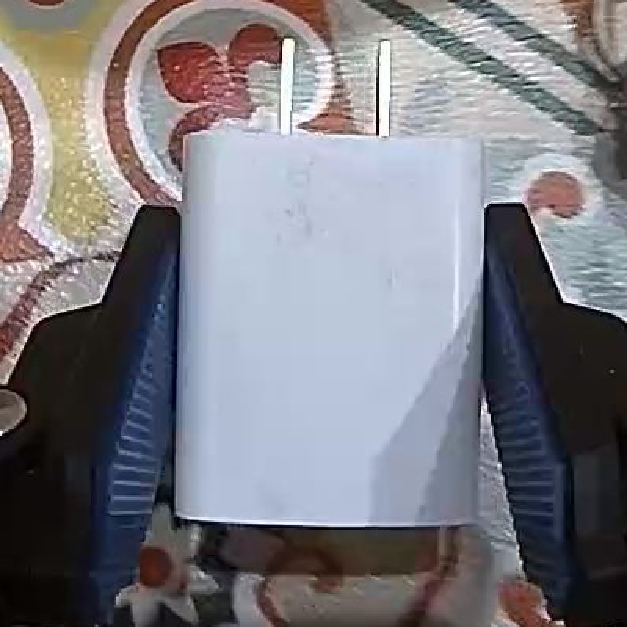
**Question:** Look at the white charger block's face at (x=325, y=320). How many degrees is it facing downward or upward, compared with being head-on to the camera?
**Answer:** Upward by 3 degrees

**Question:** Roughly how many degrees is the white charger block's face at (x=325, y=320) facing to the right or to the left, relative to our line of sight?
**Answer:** To the right by 2 degrees

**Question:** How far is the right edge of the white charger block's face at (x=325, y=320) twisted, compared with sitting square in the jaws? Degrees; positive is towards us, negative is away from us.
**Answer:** -1

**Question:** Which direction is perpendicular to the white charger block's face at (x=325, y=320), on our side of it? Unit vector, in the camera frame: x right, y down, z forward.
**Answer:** (0.02, -0.07, -1.00)

